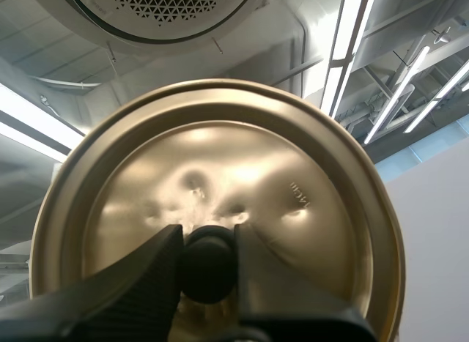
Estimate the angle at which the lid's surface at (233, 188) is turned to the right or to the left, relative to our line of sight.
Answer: 4° left
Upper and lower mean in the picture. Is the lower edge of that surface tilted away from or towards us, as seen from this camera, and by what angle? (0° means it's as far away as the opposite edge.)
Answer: 2° towards
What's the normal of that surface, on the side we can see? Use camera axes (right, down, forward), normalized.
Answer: [-0.06, -0.10, -0.99]
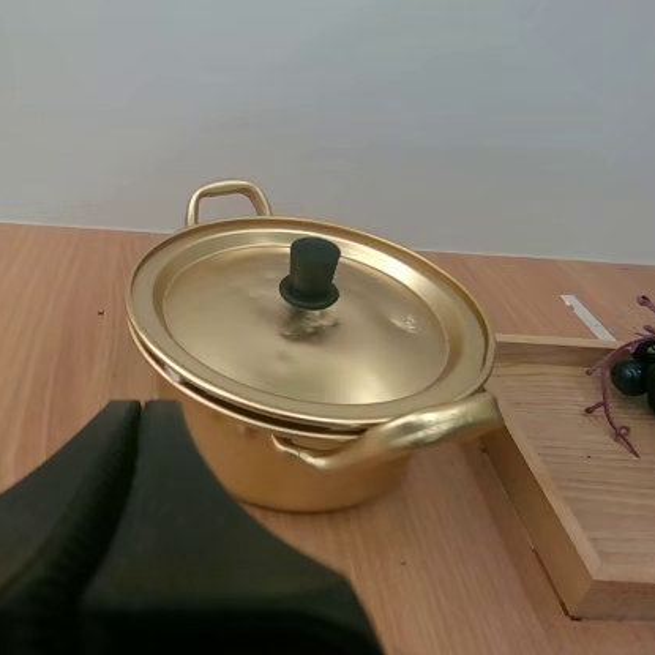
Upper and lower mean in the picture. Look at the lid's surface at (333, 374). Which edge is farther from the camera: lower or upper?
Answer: Upper
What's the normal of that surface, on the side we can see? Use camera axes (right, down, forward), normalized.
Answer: [0.18, -0.82, -0.55]
